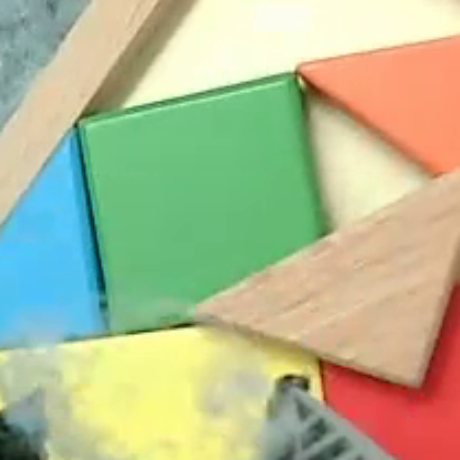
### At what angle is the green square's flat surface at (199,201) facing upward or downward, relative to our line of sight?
Up by 6°

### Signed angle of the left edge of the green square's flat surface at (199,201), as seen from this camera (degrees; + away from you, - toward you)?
10

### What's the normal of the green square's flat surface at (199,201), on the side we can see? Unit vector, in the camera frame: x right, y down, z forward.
[-0.14, -0.08, -0.99]

